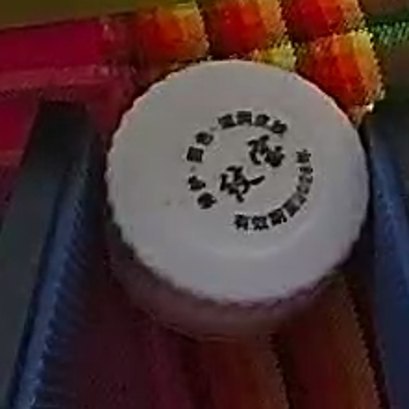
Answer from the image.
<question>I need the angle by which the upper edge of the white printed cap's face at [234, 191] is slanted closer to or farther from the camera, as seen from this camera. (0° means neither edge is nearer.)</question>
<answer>Farther from the camera by 15 degrees</answer>
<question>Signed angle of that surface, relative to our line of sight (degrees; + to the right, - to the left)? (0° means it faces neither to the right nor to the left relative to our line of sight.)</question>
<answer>3</answer>
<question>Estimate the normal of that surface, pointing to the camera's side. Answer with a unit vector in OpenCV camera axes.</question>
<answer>[0.02, -0.25, -0.97]</answer>
